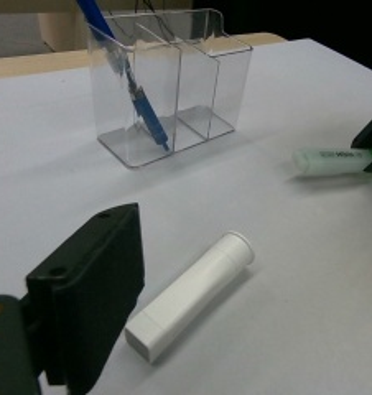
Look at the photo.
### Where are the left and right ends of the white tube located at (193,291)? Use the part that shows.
(134,348) and (245,239)

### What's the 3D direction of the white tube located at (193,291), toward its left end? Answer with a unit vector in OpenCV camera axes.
x=-0.68, y=0.50, z=-0.53

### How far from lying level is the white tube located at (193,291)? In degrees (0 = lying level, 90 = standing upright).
3 deg

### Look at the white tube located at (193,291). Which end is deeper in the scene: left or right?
Right

